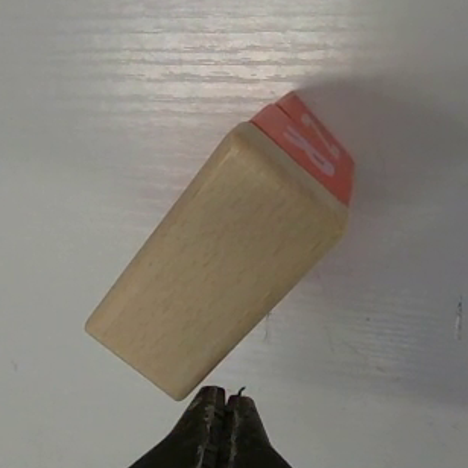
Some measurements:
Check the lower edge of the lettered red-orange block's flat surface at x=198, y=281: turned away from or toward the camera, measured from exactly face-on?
away from the camera
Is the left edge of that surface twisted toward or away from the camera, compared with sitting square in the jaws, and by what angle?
9° away from the camera
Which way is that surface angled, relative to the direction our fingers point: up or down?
up
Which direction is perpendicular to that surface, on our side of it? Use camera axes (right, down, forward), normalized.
x=-0.18, y=0.28, z=-0.94
